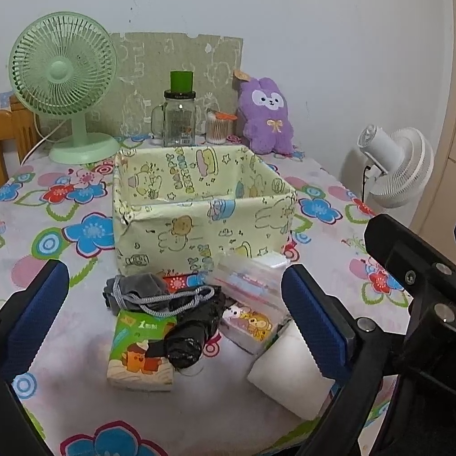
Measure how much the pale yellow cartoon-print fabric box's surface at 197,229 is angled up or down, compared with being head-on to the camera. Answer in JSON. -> {"direction": "down", "degrees": 38}
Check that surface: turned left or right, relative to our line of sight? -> Right
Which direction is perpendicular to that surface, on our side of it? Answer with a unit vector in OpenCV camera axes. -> (0.37, 0.59, -0.72)
